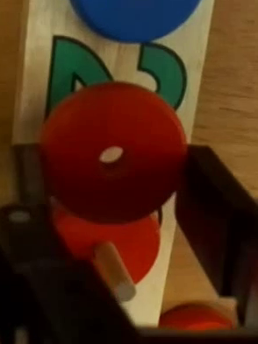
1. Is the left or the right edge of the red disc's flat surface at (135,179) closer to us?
left
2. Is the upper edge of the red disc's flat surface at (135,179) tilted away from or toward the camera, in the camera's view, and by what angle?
toward by 13 degrees
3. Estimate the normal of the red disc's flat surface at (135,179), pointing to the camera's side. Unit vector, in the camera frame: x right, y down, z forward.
(0.23, 0.21, -0.95)
